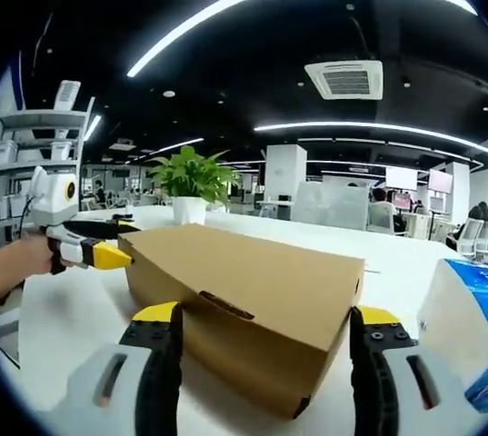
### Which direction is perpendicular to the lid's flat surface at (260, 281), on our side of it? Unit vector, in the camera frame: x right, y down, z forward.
(0.04, -0.98, -0.17)

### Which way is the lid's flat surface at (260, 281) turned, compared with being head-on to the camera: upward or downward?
up

